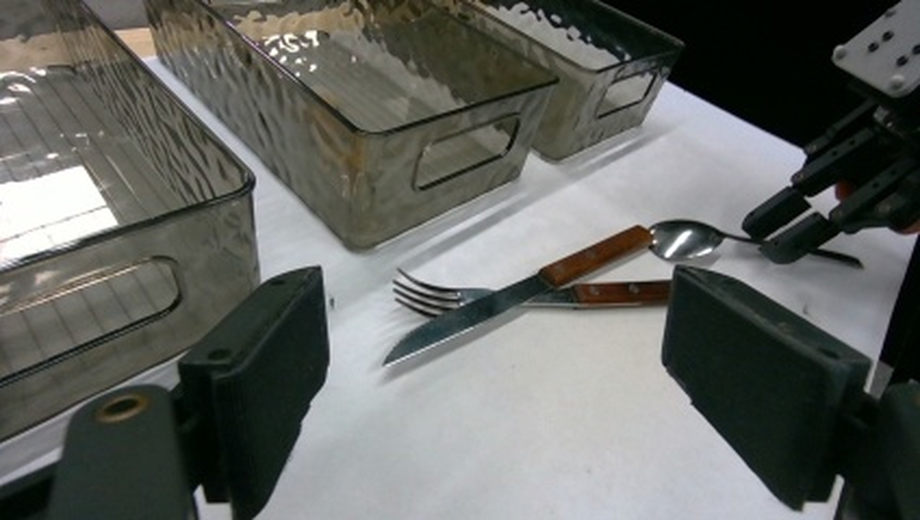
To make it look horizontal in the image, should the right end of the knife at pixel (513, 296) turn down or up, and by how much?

turn it 25° down

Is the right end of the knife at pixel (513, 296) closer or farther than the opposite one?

farther

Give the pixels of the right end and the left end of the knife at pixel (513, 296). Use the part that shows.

(649, 232) and (381, 357)

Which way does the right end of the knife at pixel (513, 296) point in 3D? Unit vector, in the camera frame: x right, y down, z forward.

(0.81, -0.31, 0.50)

